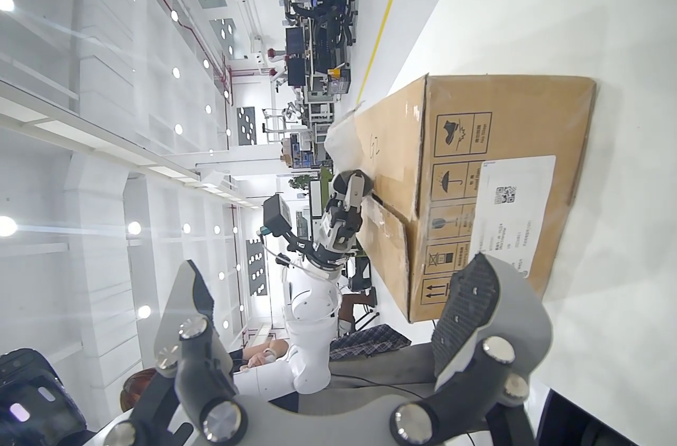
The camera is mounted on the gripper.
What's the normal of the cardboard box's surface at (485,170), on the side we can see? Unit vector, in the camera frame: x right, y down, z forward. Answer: [0.08, 0.38, -0.92]
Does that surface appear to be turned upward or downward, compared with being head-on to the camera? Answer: Downward
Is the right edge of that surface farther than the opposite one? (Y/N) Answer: Y
